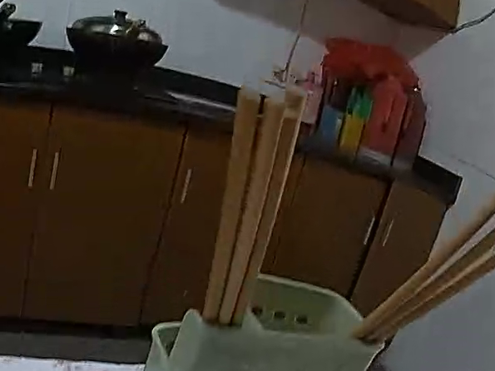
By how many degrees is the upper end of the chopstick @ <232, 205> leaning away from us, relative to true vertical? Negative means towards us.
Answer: -28
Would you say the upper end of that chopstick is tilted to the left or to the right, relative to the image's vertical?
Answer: Right
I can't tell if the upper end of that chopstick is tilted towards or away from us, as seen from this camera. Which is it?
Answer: Towards
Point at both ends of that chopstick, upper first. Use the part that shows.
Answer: <249, 89> and <208, 321>
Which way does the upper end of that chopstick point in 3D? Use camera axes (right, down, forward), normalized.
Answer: x=0.17, y=-0.77, z=-0.62
